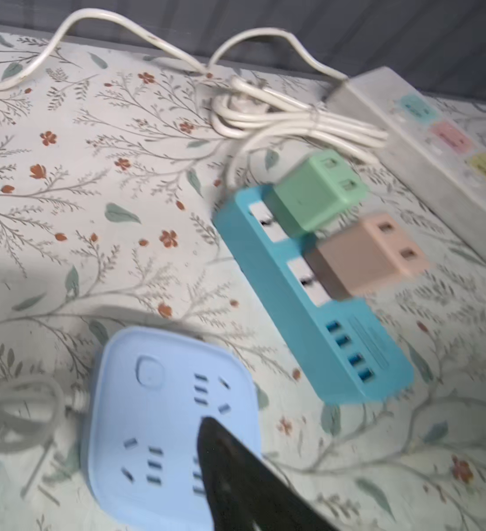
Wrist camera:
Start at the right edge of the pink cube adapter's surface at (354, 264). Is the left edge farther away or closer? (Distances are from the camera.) farther away
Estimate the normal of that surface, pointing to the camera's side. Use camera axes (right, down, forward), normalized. (-0.67, 0.24, -0.71)
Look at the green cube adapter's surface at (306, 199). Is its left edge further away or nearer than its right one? further away
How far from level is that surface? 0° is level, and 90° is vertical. 89°
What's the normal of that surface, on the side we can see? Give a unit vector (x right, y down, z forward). (-0.65, 0.30, -0.70)
